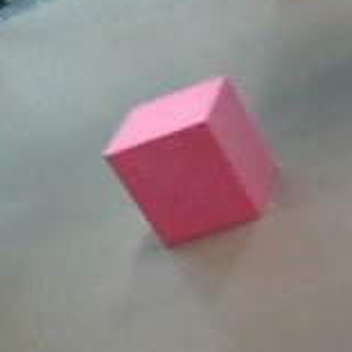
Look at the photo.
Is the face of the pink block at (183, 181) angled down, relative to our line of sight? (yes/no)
yes
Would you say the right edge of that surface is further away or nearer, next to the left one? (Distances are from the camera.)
nearer
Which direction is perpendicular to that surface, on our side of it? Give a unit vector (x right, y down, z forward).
[-0.24, 0.48, -0.84]
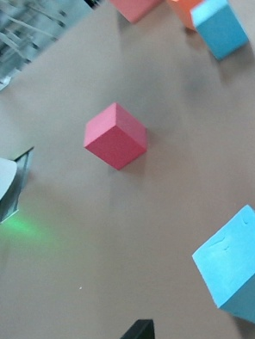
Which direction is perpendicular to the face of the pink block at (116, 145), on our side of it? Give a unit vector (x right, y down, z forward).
[0.00, 0.67, -0.75]
